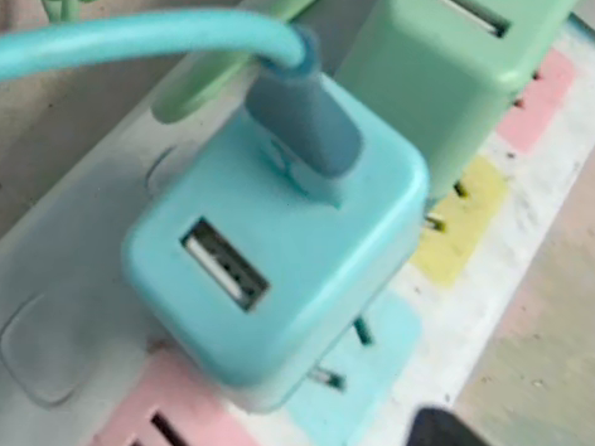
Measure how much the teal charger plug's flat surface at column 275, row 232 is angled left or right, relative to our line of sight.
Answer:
3° right
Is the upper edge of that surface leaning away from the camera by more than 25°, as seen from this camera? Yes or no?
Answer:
no
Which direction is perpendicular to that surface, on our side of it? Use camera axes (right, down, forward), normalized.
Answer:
(0.08, -0.28, -0.96)
